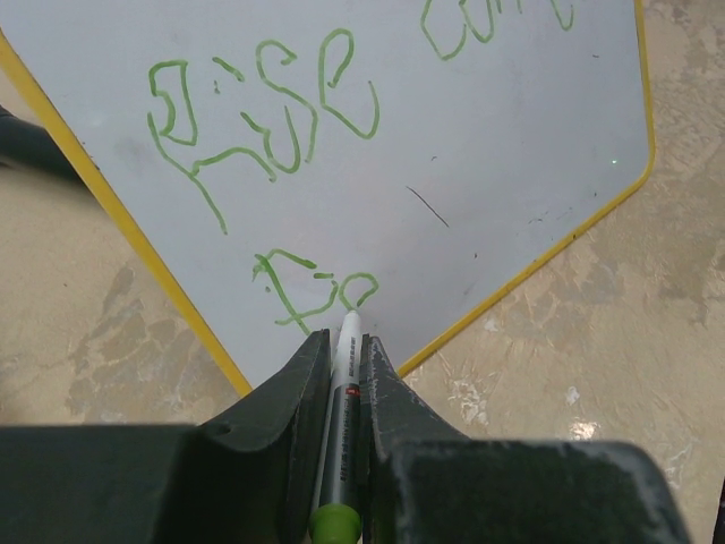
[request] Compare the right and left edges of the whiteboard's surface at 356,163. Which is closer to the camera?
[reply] The left edge.
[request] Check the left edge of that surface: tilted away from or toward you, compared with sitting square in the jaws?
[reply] Toward.
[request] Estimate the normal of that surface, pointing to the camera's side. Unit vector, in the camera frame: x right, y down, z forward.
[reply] [0.47, 0.21, -0.86]
